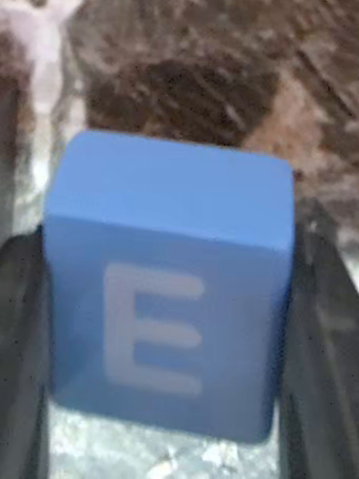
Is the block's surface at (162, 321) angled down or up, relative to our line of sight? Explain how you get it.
Normal (right, down, forward): (-0.12, 0.58, -0.80)
Result: Down.
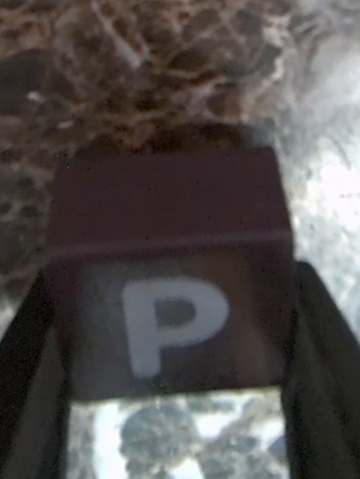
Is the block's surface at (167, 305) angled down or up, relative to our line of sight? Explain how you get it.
Normal (right, down, forward): (0.01, 0.71, -0.71)
Result: Down.
